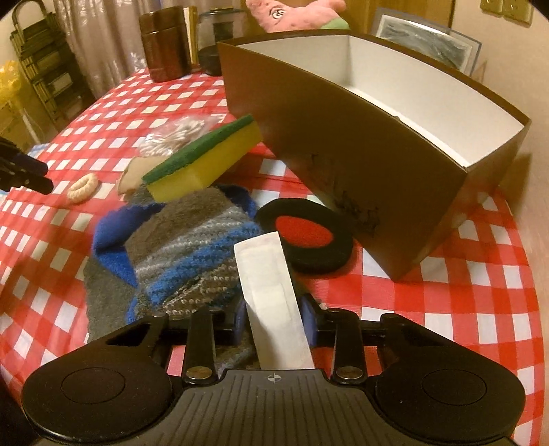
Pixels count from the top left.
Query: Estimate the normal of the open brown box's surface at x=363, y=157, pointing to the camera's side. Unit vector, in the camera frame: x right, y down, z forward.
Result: (-0.86, 0.43, -0.27)
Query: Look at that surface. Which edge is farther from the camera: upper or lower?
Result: Lower
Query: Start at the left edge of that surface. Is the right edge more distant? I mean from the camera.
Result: No
